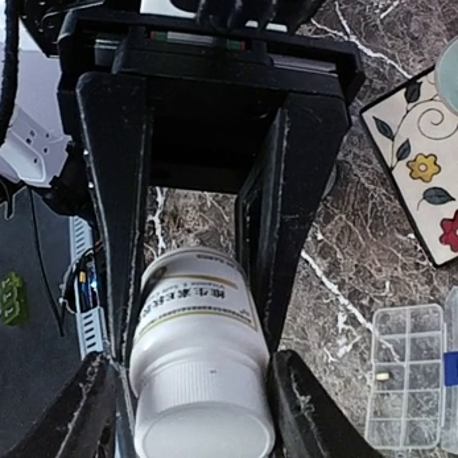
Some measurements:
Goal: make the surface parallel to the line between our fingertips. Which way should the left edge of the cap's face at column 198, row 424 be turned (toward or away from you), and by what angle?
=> 0°
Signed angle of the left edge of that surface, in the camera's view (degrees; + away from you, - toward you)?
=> -1
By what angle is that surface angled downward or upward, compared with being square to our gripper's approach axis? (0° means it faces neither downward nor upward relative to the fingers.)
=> 14° up
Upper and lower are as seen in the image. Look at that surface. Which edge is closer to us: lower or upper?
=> upper
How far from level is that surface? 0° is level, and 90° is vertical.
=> 57°
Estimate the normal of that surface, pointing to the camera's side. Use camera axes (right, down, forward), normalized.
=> [0.08, 0.38, -0.92]
